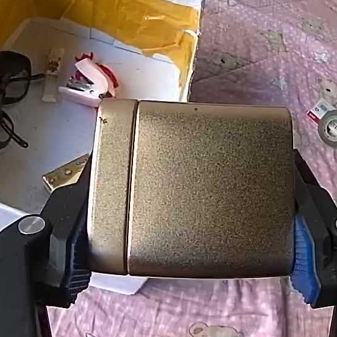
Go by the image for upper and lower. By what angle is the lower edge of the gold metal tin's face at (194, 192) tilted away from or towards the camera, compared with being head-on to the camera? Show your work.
Normal (right, down, forward): (0.00, -0.13, -0.99)
Result: Towards the camera by 4°
